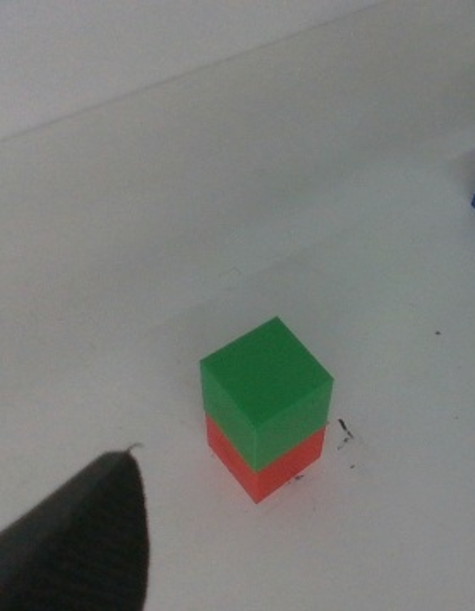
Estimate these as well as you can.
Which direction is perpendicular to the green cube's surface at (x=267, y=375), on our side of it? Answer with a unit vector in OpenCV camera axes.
(-0.02, -0.55, -0.84)

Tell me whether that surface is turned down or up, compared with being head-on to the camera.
up

